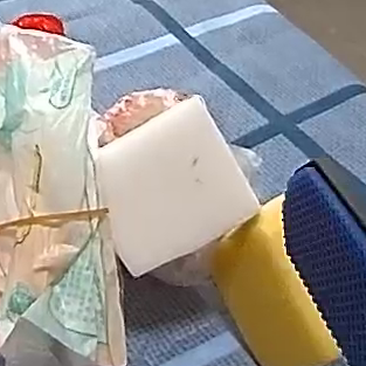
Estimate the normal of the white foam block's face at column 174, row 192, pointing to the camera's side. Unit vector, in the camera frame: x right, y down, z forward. [0.01, 0.09, -1.00]
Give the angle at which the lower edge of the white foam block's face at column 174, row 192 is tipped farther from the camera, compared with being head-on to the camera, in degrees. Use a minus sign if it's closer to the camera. 6
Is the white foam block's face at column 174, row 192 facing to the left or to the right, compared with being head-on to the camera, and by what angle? 0 degrees
